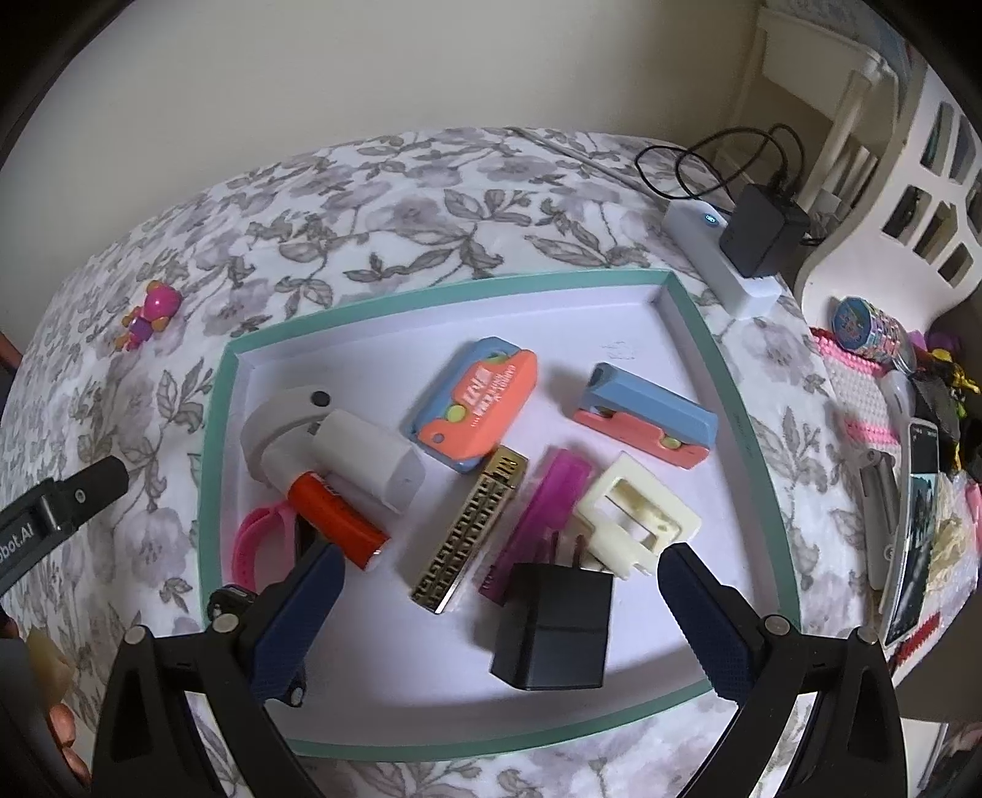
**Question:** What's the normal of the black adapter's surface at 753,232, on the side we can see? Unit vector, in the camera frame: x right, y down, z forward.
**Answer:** (-0.94, 0.30, -0.14)

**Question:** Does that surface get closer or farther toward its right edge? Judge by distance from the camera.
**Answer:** Closer

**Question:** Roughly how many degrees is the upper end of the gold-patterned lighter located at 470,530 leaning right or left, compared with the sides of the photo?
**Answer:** 30° right

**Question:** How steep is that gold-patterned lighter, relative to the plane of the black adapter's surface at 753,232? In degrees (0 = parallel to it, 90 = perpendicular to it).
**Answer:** 49°

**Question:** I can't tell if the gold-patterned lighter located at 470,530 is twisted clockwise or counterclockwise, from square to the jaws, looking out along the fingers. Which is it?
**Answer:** Clockwise

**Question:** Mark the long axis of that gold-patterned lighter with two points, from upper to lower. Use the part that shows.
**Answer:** 515,451 and 424,607

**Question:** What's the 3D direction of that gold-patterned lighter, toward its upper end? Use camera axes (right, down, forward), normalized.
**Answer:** (0.49, -0.78, 0.39)

